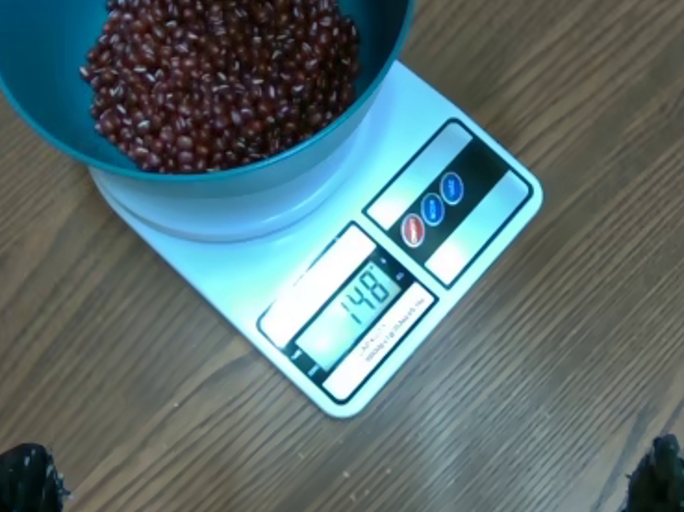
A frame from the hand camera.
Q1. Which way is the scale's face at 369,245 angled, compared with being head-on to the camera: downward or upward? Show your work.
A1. Normal (right, down, forward): x=0.03, y=-0.19, z=-0.98
Result: Upward.

